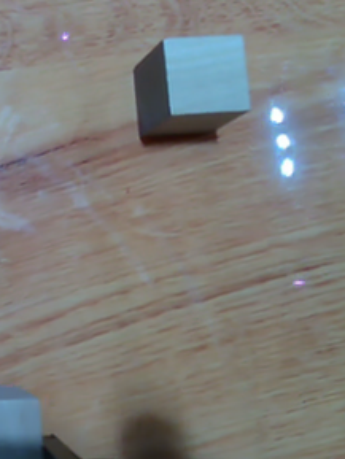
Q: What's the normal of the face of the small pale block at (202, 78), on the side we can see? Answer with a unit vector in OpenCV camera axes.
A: (0.39, -0.12, -0.92)
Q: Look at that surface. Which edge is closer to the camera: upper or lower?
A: Lower.
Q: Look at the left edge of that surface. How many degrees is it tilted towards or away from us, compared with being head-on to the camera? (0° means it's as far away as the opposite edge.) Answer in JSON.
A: {"direction": "towards", "degrees": 25}
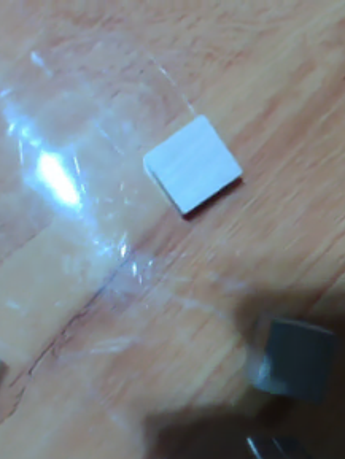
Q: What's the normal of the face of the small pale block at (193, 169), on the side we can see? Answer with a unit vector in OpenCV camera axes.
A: (0.01, 0.01, -1.00)
